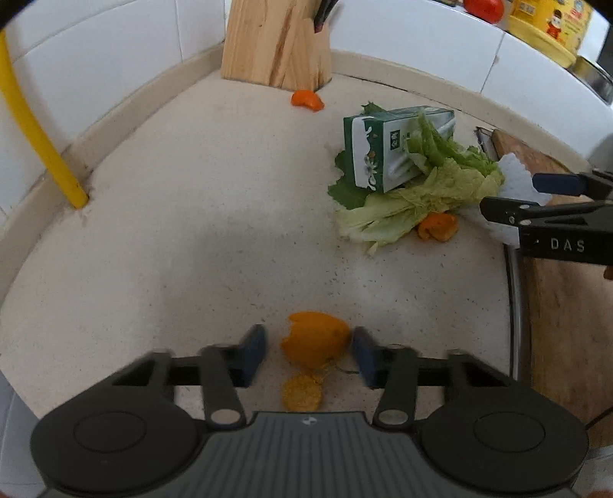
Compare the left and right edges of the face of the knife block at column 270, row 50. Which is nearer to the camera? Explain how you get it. Normal (right, down, forward): (-0.43, 0.73, -0.53)
Result: the right edge
